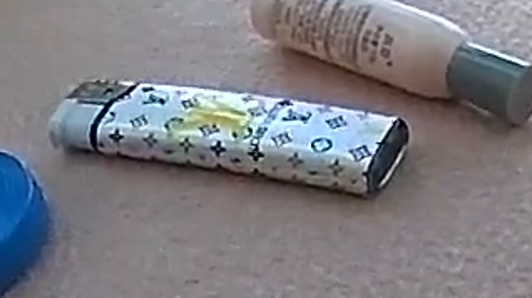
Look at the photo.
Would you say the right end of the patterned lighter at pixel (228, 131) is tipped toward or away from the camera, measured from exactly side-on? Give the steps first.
Ends: right (404, 164); left (51, 111)
Axis, left to right (right, down, forward): x=0.88, y=0.14, z=-0.46
Result: toward
